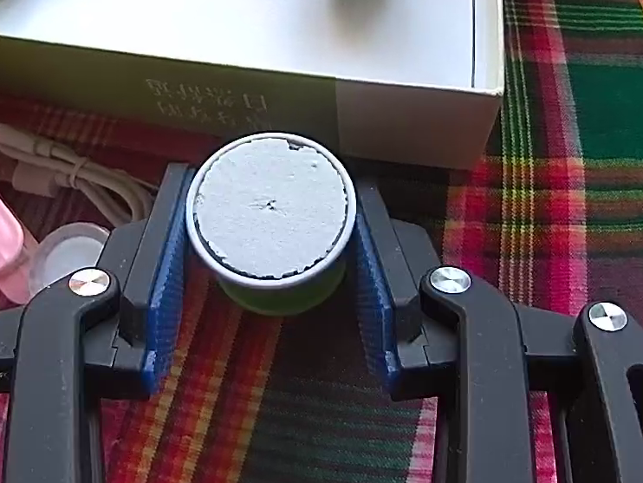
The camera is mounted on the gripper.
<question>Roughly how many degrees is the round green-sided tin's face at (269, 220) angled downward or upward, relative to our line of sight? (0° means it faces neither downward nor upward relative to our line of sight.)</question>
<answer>Up by 22°</answer>
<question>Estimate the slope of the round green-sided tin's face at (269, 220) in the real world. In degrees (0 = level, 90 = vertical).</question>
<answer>4°</answer>
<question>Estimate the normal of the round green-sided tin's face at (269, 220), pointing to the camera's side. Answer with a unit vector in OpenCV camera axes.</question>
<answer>[0.01, -0.34, -0.94]</answer>
